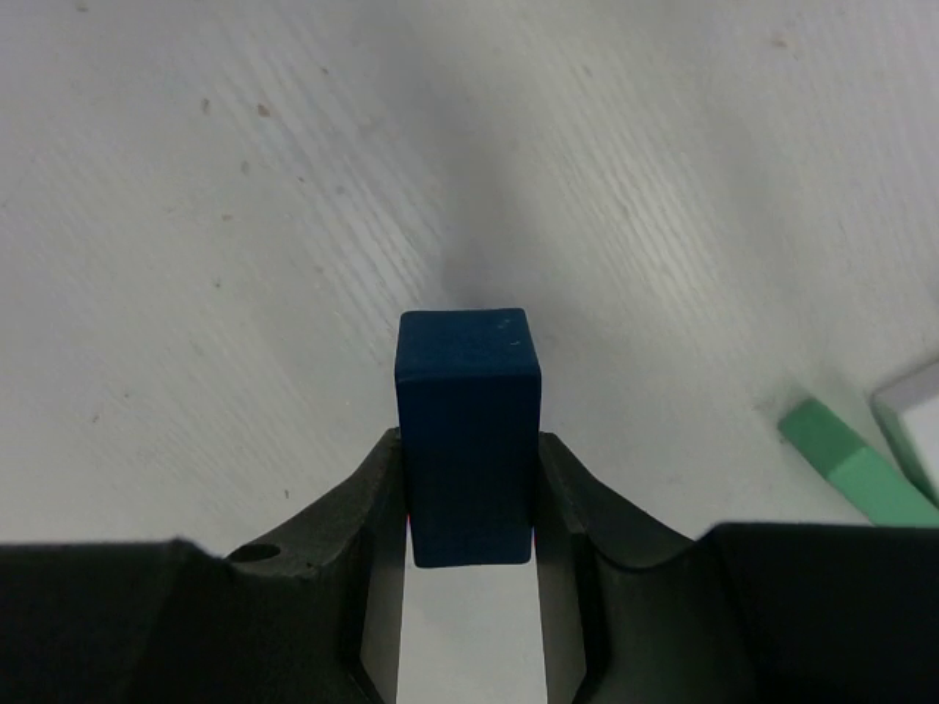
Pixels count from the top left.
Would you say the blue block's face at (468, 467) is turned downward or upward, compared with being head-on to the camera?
down
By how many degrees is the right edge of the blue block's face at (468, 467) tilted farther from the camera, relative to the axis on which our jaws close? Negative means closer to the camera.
4
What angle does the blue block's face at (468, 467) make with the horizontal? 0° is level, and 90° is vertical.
10 deg
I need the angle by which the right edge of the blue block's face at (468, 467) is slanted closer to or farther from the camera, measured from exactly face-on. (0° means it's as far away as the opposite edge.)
3 deg farther
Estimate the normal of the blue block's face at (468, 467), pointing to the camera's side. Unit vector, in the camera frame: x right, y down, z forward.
[0.04, 0.46, -0.89]
